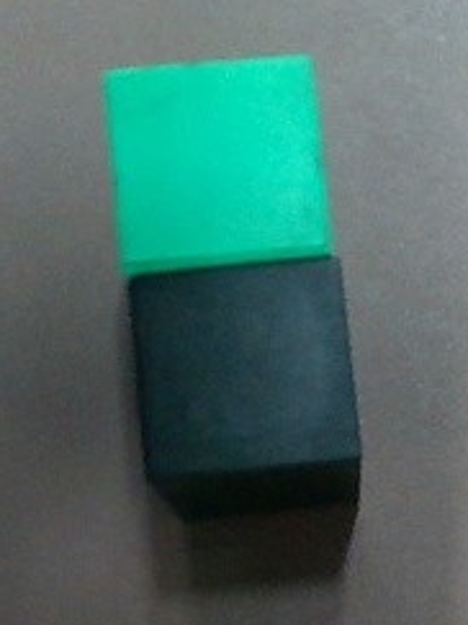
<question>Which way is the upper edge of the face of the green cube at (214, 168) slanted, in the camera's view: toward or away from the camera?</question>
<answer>away</answer>
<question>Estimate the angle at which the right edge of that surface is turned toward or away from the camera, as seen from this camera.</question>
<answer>toward by 8°</answer>
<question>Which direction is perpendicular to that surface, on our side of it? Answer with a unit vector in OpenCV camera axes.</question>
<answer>x=-0.11, y=-0.35, z=-0.93</answer>
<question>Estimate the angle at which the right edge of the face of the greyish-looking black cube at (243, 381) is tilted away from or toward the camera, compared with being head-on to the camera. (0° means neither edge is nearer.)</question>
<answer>toward by 5°</answer>
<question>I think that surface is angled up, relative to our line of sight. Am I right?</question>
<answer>yes</answer>
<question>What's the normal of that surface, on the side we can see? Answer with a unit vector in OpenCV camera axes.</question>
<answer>x=-0.09, y=-0.39, z=-0.92</answer>
